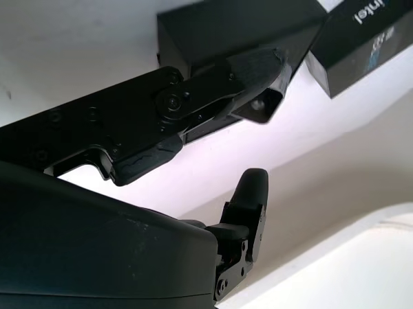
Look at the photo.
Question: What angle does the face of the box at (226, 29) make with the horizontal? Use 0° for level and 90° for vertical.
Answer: 89 degrees.

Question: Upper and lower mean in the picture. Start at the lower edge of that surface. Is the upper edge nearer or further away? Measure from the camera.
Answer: Further away.

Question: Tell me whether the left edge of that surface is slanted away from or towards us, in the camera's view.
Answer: Towards us.

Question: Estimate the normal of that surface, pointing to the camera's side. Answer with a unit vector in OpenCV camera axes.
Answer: [0.11, -0.41, -0.90]

